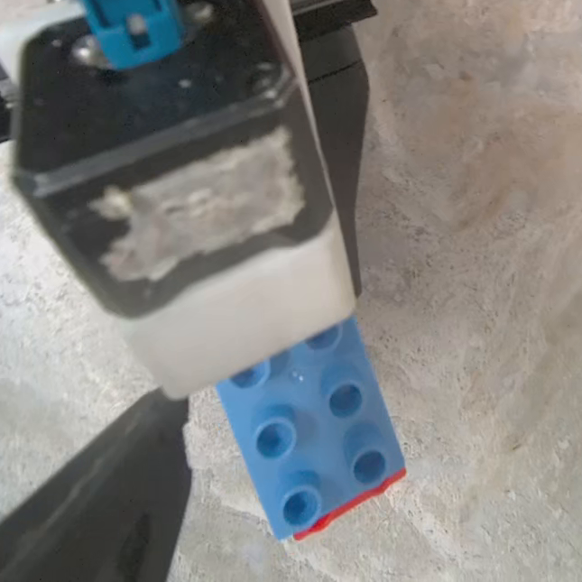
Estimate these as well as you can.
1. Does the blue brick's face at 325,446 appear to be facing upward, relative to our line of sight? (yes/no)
no
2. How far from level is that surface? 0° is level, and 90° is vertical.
2°
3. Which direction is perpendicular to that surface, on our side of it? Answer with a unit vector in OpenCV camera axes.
x=-0.08, y=0.17, z=-0.98
